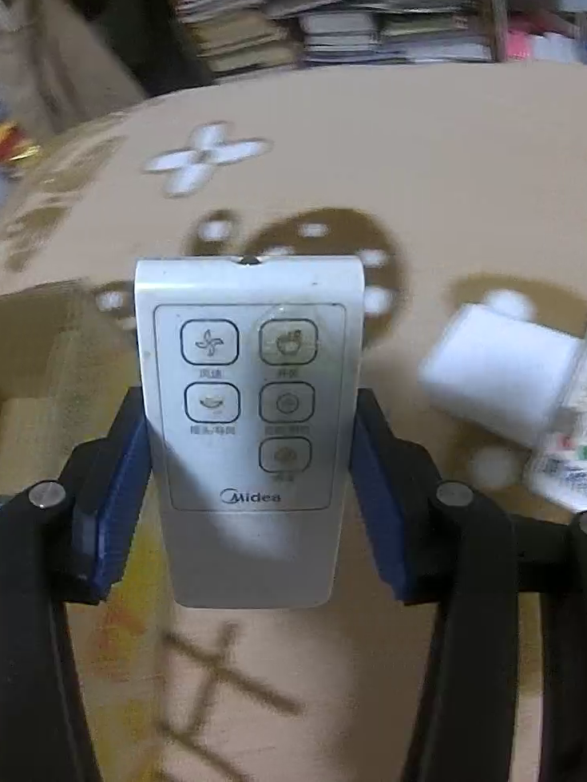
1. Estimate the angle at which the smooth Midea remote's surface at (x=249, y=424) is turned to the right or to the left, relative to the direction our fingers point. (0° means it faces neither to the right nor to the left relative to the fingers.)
0°
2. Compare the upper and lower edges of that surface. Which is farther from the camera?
the lower edge
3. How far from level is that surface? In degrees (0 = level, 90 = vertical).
51°
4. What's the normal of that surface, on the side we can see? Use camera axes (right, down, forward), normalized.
(0.10, 0.37, -0.92)
